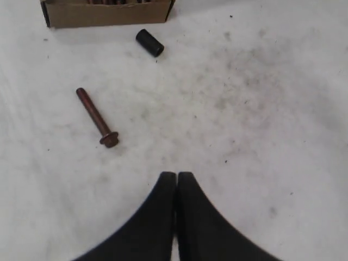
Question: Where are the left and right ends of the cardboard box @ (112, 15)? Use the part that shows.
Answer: (43, 17) and (175, 14)

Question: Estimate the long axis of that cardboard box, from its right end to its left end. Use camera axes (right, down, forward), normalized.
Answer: (-0.93, 0.17, -0.34)

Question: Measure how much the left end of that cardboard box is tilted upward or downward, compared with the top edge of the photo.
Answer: Down by 1 degree

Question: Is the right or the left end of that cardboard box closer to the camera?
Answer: Left

